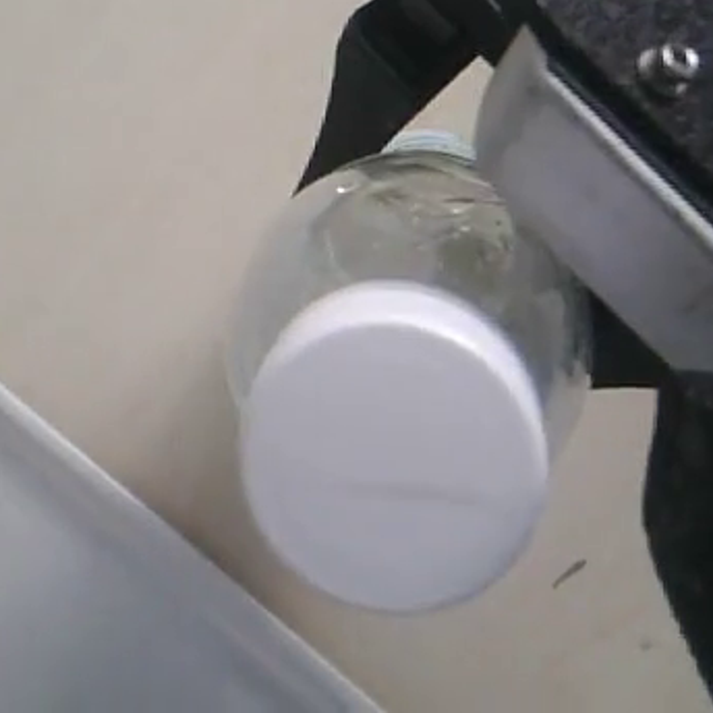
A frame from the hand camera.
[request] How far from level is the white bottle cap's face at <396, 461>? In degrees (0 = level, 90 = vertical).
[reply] 3 degrees.
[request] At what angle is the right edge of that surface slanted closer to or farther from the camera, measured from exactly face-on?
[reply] 2 degrees farther from the camera.
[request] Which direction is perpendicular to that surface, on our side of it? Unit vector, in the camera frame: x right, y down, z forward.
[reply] (0.00, 0.04, -1.00)
